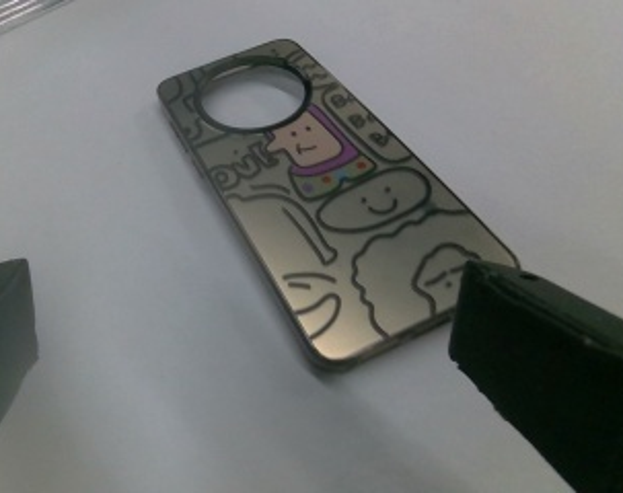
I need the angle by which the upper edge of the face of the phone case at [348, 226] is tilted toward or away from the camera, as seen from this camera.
35° away

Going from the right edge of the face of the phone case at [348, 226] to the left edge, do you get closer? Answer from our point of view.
yes

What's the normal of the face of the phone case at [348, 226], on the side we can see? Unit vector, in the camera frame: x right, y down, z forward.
x=0.07, y=-0.53, z=-0.85

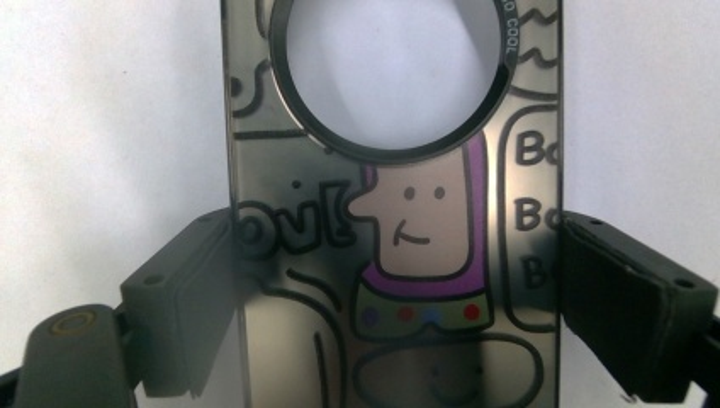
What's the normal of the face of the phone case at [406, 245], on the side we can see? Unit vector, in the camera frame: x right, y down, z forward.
x=-0.04, y=0.10, z=-0.99

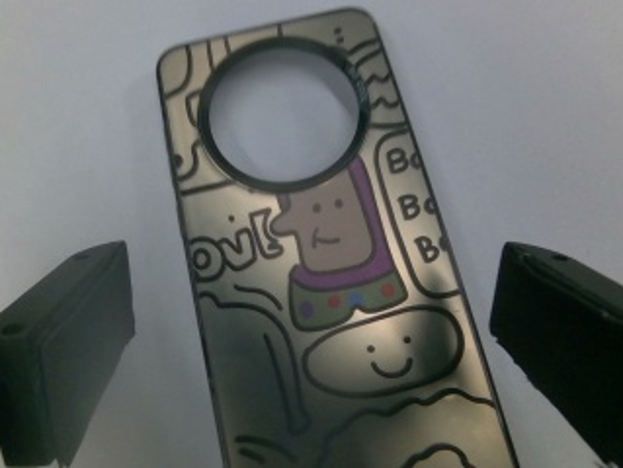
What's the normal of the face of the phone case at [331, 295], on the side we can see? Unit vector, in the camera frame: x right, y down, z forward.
x=0.00, y=-0.19, z=-0.98

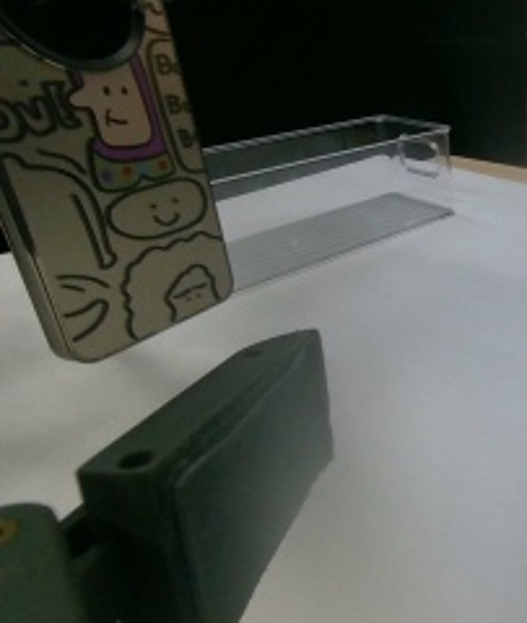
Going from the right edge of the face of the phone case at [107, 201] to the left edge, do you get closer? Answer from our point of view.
yes

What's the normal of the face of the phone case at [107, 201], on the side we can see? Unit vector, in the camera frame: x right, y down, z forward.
x=0.59, y=0.14, z=-0.79

